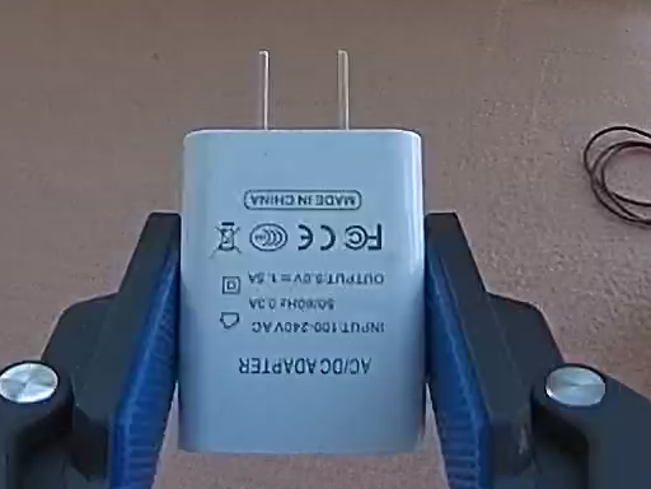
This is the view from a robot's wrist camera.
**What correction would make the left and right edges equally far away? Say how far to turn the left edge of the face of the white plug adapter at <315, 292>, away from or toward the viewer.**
turn it away from the viewer by 2 degrees

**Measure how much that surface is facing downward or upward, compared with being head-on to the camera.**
upward by 6 degrees

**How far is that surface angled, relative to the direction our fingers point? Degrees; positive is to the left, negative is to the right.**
-1

